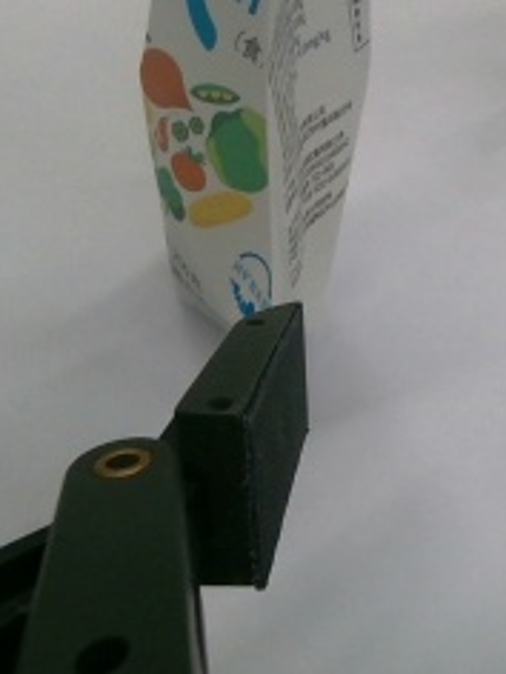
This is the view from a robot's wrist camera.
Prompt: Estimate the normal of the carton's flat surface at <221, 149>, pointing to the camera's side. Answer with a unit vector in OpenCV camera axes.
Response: x=-0.67, y=0.47, z=-0.57

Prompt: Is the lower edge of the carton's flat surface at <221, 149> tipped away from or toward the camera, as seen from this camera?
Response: Away.

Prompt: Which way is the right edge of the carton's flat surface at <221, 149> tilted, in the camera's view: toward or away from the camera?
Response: Toward.

